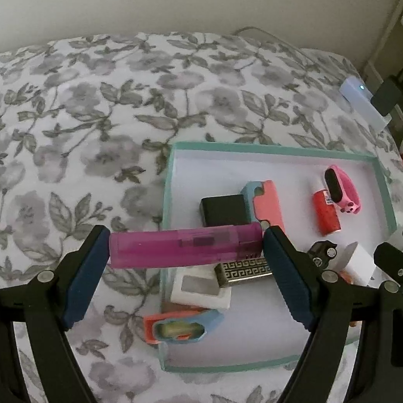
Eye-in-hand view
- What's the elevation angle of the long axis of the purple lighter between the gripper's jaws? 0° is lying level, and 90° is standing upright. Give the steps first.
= Ends: right (263, 237); left (109, 253)
Axis, left to right (right, down, forward): (0.99, -0.10, 0.08)
Up: (0.09, -0.35, -0.93)
Result: 3 degrees
